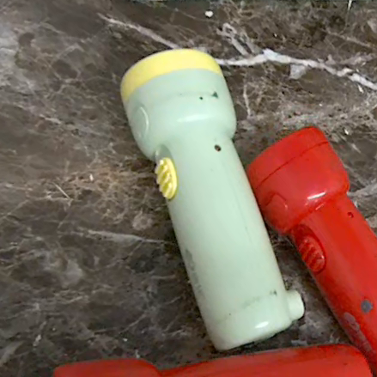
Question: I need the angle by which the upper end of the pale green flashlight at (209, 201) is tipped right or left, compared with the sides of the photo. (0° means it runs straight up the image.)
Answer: Left by 16 deg.

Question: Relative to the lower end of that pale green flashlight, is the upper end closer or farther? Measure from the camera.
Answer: Farther.

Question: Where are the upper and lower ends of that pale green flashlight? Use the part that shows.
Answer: (165, 51) and (250, 343)

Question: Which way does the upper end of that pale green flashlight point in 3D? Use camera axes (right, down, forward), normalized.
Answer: (-0.26, -0.92, 0.28)

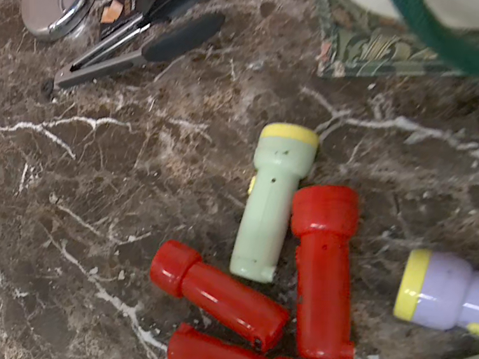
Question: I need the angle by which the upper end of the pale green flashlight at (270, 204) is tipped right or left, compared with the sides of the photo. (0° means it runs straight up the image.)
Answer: Right by 17 deg.

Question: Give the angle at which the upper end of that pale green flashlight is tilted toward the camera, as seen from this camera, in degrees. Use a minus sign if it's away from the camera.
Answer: -7

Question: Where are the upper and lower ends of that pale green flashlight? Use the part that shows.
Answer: (295, 124) and (246, 278)

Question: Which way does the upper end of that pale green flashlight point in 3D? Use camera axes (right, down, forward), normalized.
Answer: (0.28, -0.95, 0.15)

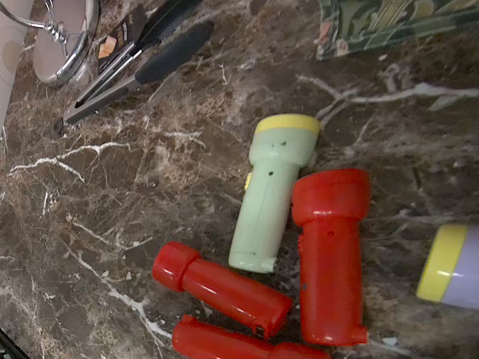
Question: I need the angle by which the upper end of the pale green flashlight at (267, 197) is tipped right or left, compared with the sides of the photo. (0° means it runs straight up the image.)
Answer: Right by 14 deg.

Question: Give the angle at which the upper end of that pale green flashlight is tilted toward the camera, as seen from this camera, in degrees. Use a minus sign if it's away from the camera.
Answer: -8

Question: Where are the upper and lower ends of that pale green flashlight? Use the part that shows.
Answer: (287, 113) and (249, 271)

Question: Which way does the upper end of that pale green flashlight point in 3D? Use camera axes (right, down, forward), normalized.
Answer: (0.15, -0.97, 0.17)

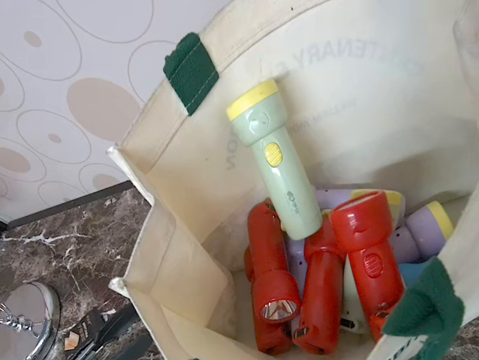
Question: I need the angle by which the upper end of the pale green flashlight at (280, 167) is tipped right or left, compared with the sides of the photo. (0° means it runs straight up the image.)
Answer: Left by 22 deg.

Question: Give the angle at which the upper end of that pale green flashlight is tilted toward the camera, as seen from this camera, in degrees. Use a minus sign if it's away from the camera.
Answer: 6

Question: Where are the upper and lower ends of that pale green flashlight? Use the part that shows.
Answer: (249, 90) and (307, 236)

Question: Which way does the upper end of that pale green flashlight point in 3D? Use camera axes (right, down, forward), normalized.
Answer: (-0.45, -0.89, -0.08)

